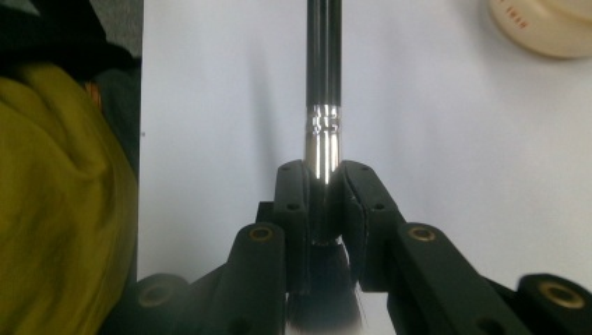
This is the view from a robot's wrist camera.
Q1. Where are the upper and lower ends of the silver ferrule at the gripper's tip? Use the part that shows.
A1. 325,105 and 322,183

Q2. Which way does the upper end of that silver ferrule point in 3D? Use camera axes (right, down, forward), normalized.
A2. (0.02, -0.98, -0.19)

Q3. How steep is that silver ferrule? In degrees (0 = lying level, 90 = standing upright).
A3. 29°.

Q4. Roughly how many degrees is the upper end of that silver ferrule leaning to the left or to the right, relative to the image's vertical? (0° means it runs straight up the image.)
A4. Right by 2°.

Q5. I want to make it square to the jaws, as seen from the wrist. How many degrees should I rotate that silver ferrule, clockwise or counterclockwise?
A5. Turn it CCW by 1°.

